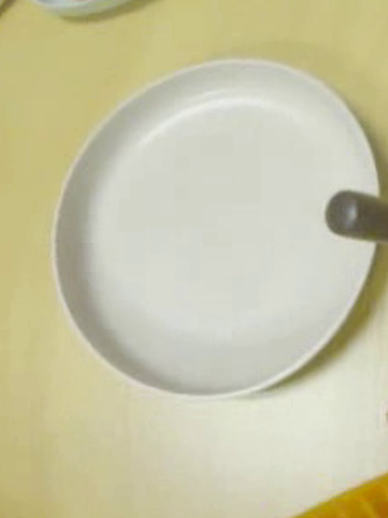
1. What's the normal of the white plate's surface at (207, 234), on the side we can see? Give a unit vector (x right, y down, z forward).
[-0.40, -0.22, -0.89]
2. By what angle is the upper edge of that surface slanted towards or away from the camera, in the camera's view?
17° away
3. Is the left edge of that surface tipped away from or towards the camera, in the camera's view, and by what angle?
23° away
